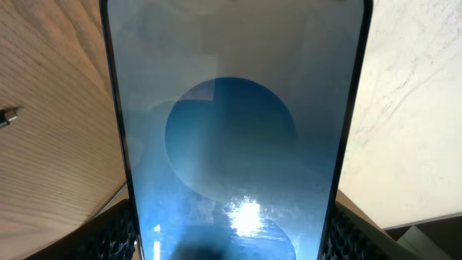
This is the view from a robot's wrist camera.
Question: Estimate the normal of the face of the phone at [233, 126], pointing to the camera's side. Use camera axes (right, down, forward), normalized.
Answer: [-0.01, 0.34, -0.94]

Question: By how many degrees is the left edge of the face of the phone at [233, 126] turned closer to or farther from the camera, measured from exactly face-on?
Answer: 0°

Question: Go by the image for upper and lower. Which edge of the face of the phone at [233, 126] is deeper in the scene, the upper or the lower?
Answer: Lower

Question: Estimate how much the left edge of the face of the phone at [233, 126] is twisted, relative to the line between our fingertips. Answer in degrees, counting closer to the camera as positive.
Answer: 0

